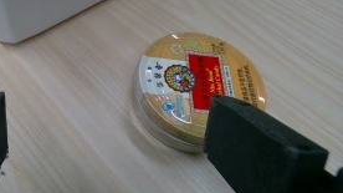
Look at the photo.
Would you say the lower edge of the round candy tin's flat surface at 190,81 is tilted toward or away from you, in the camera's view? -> toward me
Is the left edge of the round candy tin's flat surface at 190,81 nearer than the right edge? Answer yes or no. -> yes
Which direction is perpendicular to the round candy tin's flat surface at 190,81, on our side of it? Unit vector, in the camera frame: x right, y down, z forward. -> (0.31, -0.47, -0.83)
